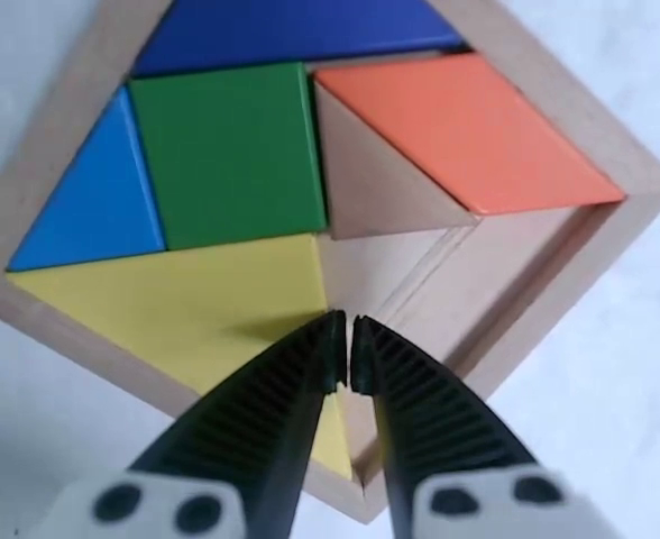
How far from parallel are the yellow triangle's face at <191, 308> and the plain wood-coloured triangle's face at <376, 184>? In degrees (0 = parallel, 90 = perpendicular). 2 degrees
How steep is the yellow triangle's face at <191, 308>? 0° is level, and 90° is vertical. 2 degrees
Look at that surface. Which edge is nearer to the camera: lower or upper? the upper edge
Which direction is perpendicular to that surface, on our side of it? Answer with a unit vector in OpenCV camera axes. (0.03, 0.32, -0.95)
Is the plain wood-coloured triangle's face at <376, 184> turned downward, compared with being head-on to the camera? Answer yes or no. yes
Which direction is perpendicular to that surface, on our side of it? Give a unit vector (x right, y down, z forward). (0.00, 0.32, -0.95)
